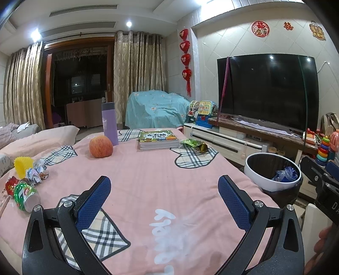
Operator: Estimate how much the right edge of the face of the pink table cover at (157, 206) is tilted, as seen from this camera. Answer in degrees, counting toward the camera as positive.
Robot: 3
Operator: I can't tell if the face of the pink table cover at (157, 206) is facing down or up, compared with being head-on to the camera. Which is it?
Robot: up
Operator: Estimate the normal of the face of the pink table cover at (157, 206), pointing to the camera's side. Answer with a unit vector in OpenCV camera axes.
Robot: (-0.01, -0.96, -0.28)
